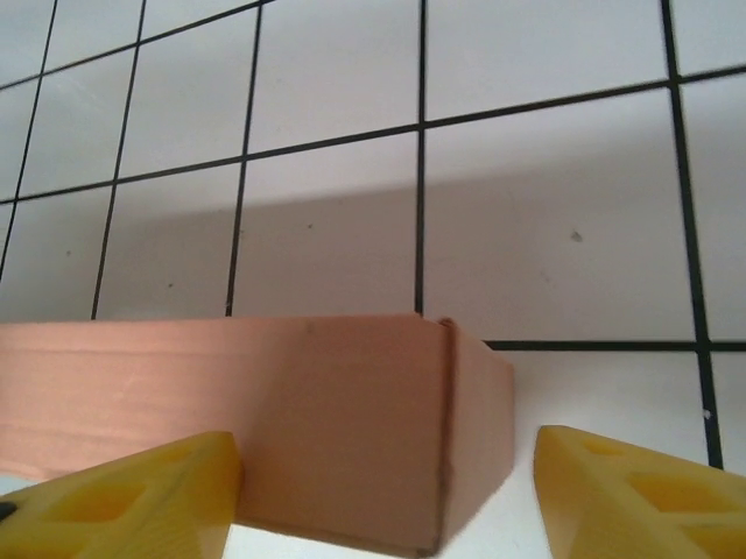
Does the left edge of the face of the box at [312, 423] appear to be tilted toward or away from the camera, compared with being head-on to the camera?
away from the camera

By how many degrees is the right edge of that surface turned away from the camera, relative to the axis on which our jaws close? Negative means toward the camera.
-21

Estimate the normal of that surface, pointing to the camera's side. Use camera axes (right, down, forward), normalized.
[-0.37, -0.25, -0.90]

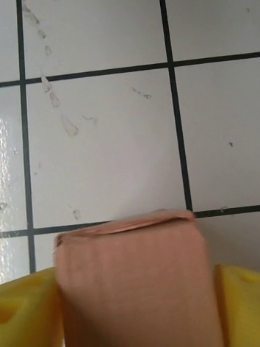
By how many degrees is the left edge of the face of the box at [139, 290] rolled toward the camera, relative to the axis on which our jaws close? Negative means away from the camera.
-2

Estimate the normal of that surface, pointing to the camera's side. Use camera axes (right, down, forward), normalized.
[-0.06, -0.15, -0.99]

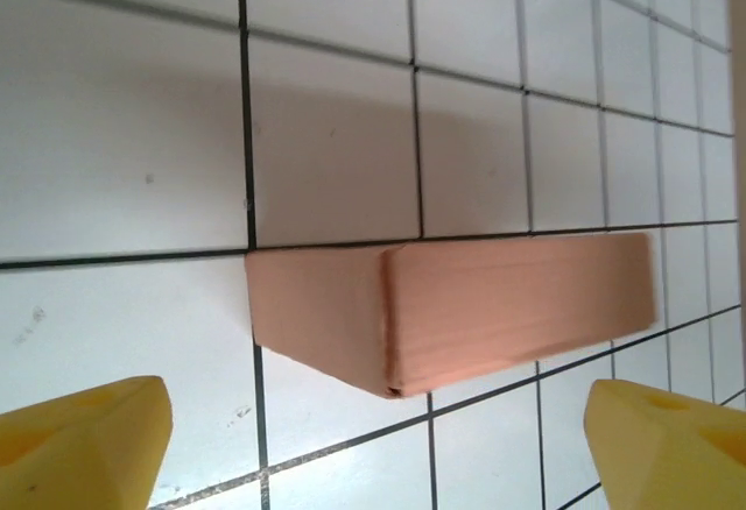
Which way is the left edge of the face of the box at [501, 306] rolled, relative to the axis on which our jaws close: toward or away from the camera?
toward the camera

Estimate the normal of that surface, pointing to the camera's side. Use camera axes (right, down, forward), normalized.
[0.56, -0.01, -0.83]

